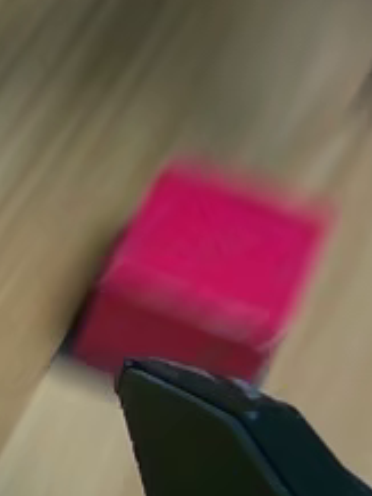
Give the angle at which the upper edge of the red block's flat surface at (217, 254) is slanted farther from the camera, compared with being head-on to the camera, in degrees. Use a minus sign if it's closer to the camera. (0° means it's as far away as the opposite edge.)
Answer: 37
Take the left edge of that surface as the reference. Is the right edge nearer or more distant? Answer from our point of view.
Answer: more distant
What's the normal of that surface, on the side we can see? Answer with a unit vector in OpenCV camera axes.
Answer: [0.26, -0.58, -0.77]
